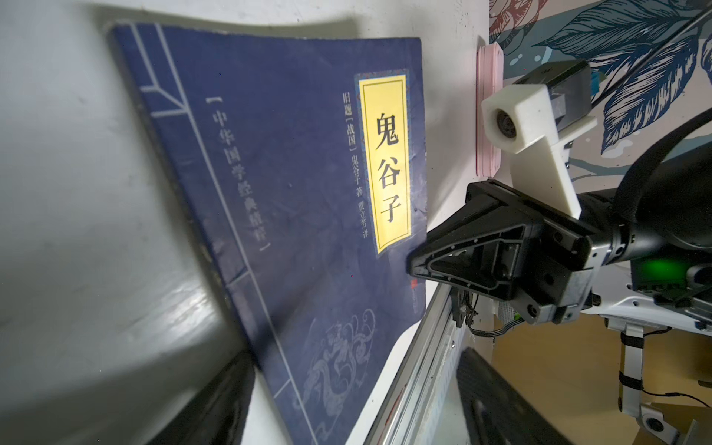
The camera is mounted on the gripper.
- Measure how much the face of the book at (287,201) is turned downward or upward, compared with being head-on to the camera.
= 6° down
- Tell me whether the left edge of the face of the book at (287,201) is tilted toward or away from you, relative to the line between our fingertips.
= toward
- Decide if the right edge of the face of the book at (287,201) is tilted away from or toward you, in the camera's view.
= away
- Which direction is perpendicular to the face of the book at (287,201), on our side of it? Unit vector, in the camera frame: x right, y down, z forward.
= [0.77, 0.14, -0.62]
